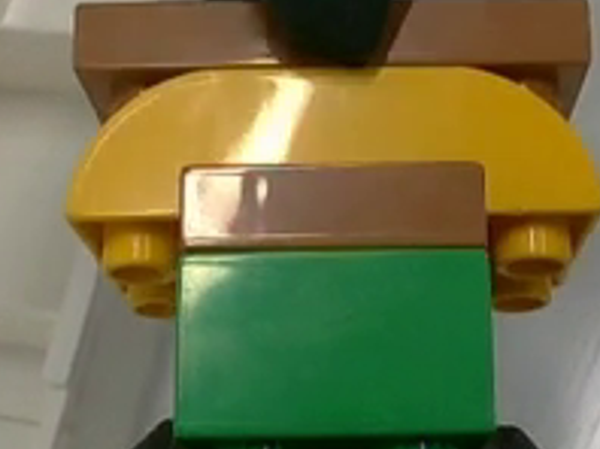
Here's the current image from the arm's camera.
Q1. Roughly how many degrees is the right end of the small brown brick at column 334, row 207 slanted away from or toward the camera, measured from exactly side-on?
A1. toward by 3 degrees

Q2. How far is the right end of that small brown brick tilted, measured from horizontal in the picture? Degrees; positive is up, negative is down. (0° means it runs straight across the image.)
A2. 1

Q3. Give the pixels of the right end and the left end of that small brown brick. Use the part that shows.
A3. column 485, row 204 and column 181, row 211

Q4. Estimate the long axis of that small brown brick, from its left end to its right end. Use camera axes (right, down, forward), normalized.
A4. x=1.00, y=-0.02, z=-0.08

